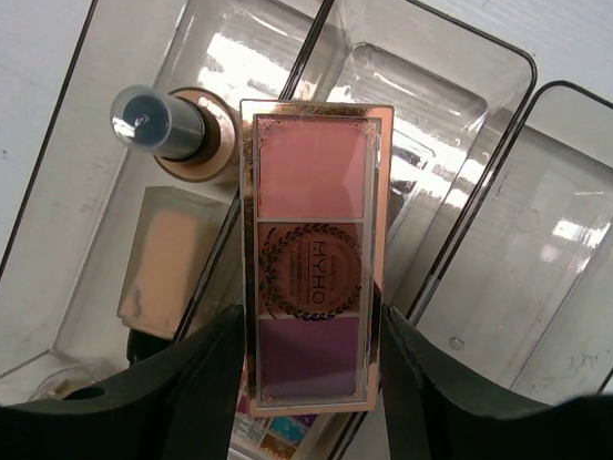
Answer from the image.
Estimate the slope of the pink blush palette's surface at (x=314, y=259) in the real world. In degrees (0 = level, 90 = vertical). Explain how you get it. Normal (right, down, forward): x=0.01, y=0.15, z=-0.99
Up: x=-0.13, y=0.07, z=-0.99
Result: 9°
